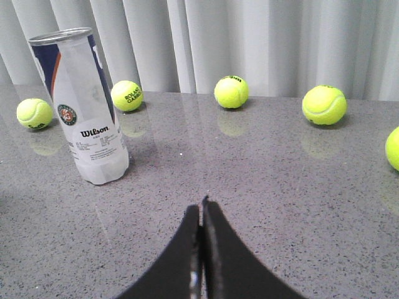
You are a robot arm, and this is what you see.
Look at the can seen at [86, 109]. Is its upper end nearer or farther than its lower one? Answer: nearer
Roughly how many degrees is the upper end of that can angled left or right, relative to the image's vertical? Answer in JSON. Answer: {"direction": "left", "degrees": 18}
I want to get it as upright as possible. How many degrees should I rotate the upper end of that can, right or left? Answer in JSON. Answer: {"turn": "none", "degrees": 0}
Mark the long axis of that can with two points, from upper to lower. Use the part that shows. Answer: [61, 30] and [109, 181]
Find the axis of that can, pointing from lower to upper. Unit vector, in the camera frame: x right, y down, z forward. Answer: [-0.08, -0.82, -0.57]
